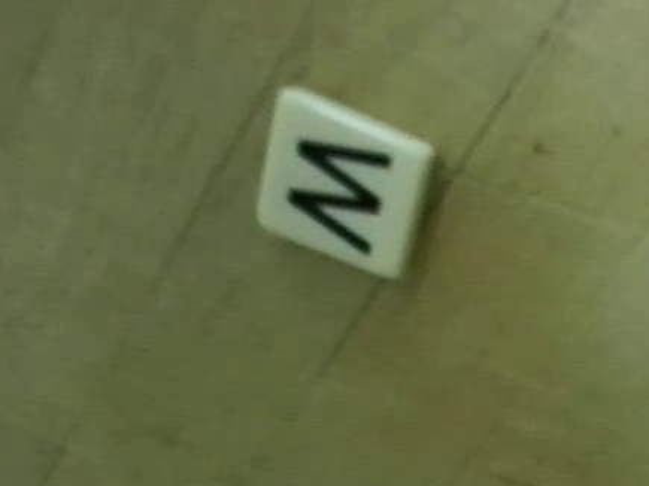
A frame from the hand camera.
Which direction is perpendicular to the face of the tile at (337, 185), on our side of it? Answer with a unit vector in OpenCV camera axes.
(-0.43, 0.21, -0.88)
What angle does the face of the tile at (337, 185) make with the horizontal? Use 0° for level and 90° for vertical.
2°.
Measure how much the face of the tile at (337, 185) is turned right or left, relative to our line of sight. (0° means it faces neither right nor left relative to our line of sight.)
26° left.
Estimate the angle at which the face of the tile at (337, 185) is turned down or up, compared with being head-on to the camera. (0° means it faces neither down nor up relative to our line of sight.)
10° down.
